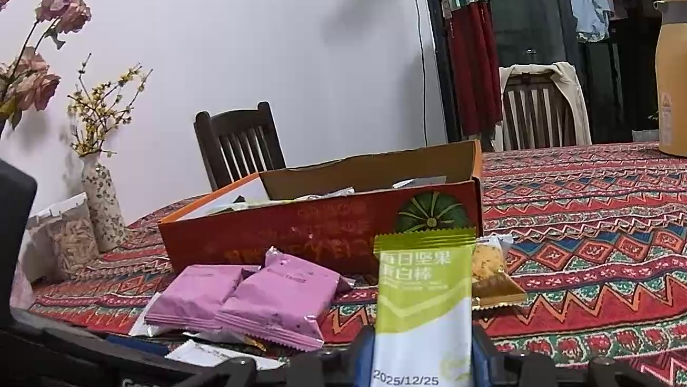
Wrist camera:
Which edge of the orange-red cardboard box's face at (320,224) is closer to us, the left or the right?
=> right
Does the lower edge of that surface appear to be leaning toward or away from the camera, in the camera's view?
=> away
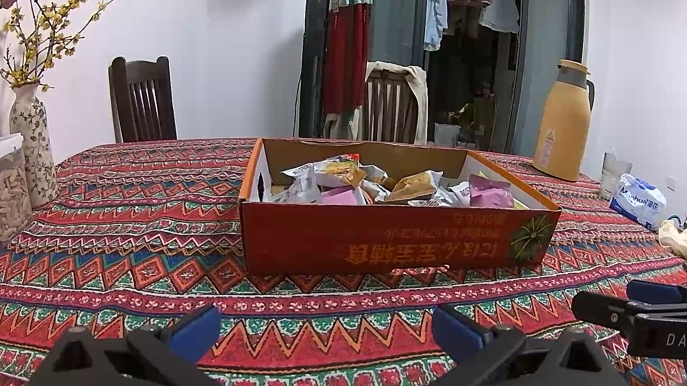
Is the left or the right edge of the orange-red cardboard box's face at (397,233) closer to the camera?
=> left
